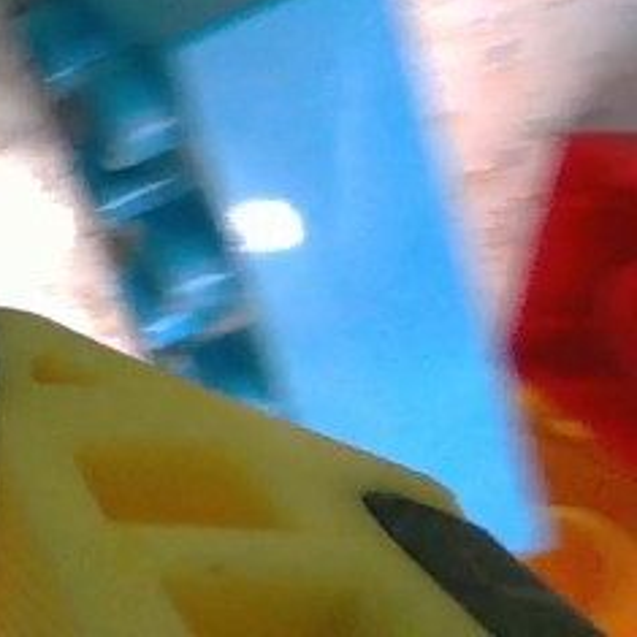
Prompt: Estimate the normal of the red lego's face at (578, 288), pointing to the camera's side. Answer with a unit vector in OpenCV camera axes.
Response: x=-0.78, y=0.07, z=-0.62

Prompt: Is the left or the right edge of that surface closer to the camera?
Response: Right.

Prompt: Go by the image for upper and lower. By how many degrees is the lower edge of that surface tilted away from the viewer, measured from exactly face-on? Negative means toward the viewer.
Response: 6

